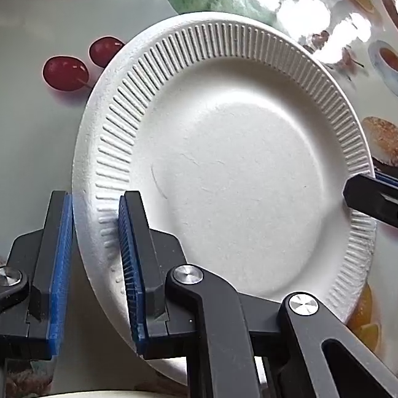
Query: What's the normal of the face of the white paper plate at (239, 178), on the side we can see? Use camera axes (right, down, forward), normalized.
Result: [0.53, -0.11, -0.84]
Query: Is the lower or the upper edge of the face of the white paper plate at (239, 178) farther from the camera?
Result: Upper.
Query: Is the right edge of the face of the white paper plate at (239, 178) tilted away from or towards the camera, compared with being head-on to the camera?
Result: Away.
